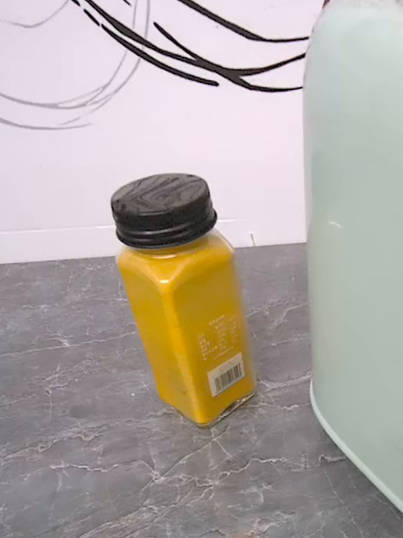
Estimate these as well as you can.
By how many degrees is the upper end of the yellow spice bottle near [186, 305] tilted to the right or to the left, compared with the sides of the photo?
16 degrees to the left
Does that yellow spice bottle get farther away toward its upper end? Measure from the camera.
No
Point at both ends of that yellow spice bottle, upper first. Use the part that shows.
[150, 176] and [219, 421]
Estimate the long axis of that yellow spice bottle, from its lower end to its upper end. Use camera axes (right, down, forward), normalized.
[-0.22, -0.90, -0.37]
